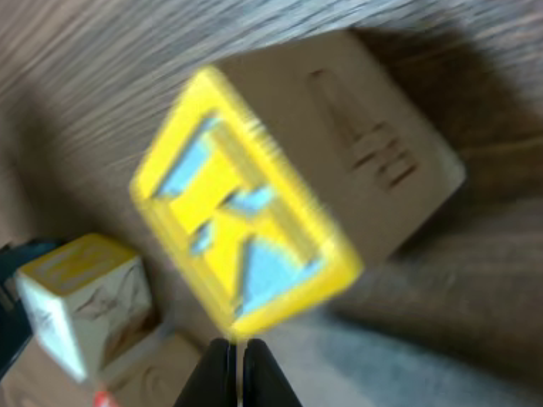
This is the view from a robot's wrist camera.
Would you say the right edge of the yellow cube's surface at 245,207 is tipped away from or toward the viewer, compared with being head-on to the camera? toward
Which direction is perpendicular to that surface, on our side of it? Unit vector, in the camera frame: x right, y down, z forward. x=-0.63, y=0.37, z=-0.68
